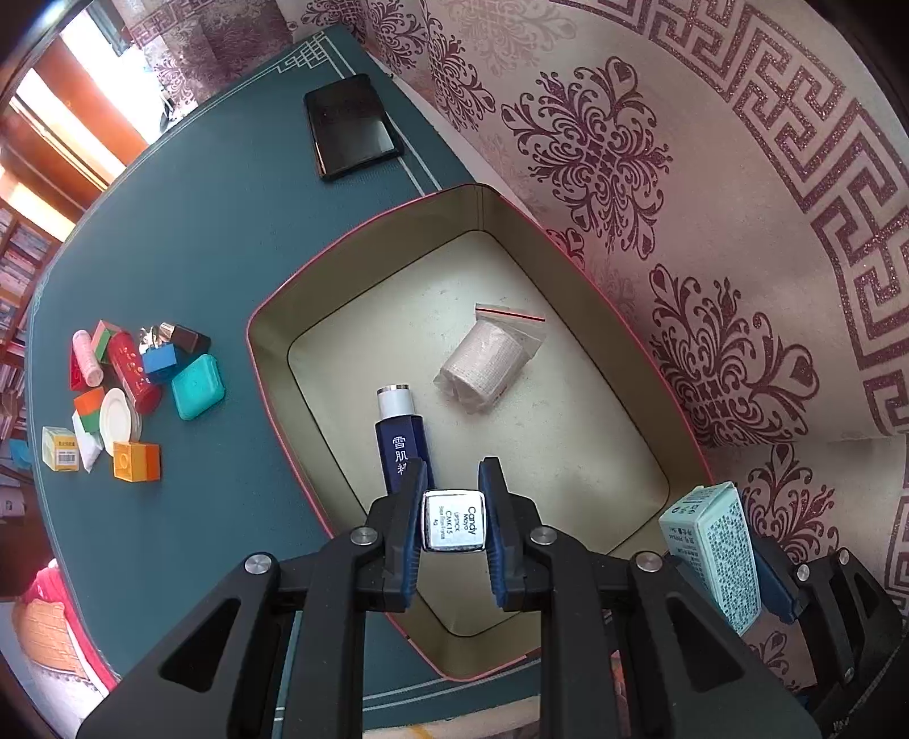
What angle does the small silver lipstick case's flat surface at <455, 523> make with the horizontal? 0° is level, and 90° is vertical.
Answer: 14 deg
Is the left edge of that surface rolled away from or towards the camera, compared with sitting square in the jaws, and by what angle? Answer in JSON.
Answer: {"direction": "away", "degrees": 1}
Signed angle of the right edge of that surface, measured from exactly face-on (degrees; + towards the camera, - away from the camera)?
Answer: -1
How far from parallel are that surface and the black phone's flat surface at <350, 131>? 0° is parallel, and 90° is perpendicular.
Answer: 14 deg
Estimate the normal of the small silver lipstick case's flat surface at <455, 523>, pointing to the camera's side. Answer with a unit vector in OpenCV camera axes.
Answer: (0.02, -0.40, -0.92)
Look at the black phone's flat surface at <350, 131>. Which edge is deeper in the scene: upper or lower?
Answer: the upper edge
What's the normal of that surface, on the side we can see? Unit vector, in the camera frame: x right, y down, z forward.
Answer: (-0.01, -0.16, -0.99)
